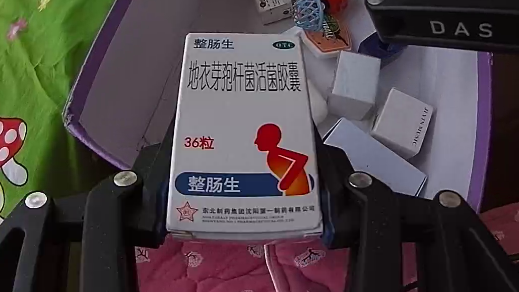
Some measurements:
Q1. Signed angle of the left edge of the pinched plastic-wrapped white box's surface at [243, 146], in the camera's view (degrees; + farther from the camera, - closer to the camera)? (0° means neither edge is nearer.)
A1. -2

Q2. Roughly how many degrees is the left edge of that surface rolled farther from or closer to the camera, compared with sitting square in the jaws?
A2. 1° closer to the camera

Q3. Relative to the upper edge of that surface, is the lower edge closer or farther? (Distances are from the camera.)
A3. closer

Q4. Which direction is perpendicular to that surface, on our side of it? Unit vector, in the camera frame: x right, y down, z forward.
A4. [0.08, -0.34, -0.94]

